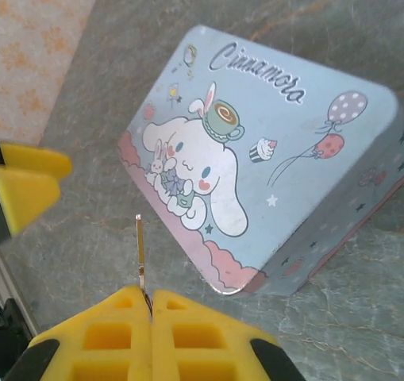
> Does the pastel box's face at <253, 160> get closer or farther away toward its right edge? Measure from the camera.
closer
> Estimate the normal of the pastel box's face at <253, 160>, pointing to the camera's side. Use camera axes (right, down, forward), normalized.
(-0.61, -0.25, -0.75)
